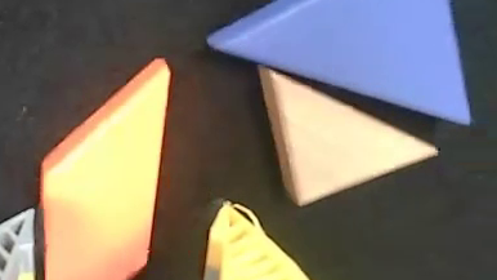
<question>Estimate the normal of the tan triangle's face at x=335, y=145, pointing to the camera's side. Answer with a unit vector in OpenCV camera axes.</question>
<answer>x=0.35, y=0.37, z=-0.86</answer>
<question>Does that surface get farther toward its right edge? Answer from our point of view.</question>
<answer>Yes.</answer>
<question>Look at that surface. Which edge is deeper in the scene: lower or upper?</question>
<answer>Lower.</answer>
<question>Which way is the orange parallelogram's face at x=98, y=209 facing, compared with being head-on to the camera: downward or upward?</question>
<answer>Down.</answer>
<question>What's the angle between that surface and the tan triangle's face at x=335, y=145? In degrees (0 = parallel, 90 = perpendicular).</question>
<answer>14 degrees.</answer>
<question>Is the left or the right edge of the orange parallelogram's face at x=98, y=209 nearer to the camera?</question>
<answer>Left.</answer>
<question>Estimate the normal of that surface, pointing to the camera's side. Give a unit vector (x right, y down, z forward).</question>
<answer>x=0.54, y=0.43, z=-0.72</answer>
